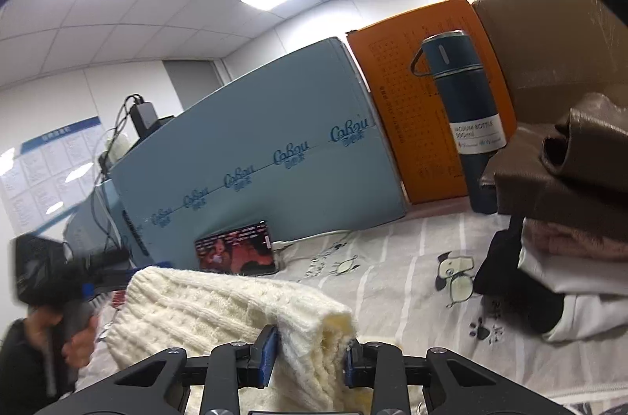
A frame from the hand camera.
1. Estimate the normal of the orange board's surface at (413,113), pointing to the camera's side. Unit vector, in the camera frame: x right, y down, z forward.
x=-0.44, y=0.39, z=-0.81
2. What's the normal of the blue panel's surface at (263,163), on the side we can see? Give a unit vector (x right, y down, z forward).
x=-0.16, y=0.28, z=-0.95
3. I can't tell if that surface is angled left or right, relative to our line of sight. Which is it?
left
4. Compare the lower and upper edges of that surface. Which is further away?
lower
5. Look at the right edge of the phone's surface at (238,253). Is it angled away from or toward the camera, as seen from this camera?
toward
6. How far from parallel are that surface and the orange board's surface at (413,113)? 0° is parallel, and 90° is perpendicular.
23°
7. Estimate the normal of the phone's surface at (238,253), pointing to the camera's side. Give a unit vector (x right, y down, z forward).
x=-0.45, y=0.01, z=-0.89
